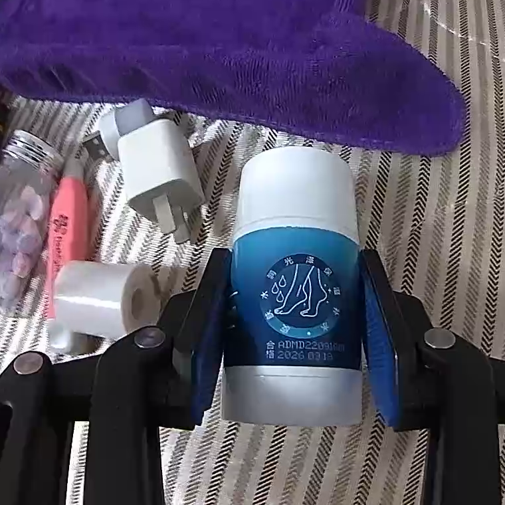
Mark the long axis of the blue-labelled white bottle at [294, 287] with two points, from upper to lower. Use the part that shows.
[296, 146] and [293, 425]
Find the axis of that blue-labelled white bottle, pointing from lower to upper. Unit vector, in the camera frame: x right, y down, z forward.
(0.05, -0.97, 0.24)
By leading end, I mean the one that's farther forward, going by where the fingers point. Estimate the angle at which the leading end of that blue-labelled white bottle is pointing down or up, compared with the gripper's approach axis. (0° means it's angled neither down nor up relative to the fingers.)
48° up
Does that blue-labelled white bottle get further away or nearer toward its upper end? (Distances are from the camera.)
Further away
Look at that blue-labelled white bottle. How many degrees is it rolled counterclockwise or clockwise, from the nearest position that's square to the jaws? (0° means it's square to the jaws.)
1° clockwise
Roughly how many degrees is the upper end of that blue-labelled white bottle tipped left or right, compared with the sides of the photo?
1° right
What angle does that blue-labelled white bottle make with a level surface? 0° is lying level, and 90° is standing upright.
0°
